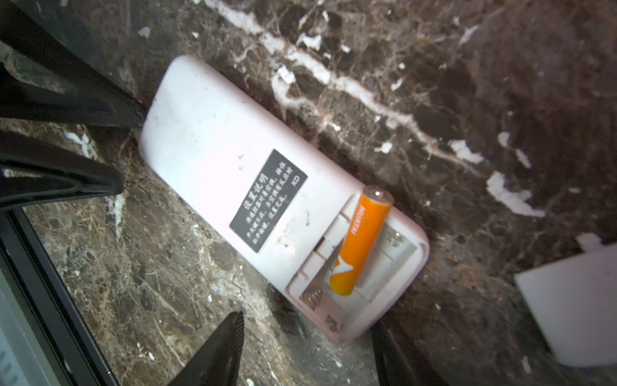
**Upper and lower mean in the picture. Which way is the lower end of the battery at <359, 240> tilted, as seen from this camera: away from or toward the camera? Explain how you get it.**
Ends: lower <337, 294>; upper <381, 187>
Axis, upper to lower (right, down, forward): [-0.24, 0.88, 0.41]
Result: away from the camera

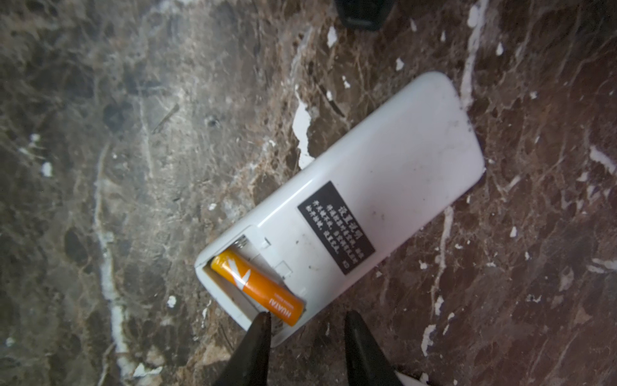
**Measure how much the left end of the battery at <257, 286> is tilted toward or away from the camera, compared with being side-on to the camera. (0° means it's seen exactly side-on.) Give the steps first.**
Ends: left <215, 254>; right <299, 318>
Axis, right to left (right, down, forward): [-0.77, -0.62, -0.12]
Result: 10° toward the camera

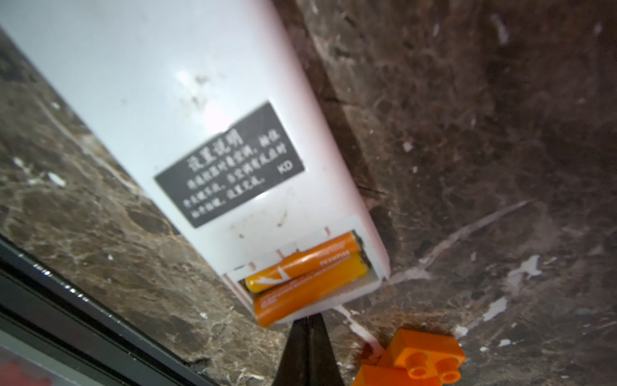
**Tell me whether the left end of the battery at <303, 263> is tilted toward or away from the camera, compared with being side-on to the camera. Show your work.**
Ends: left <246, 288>; right <357, 239>
Axis, right to left (right, down, forward): [-0.88, 0.43, 0.20]
Result: away from the camera

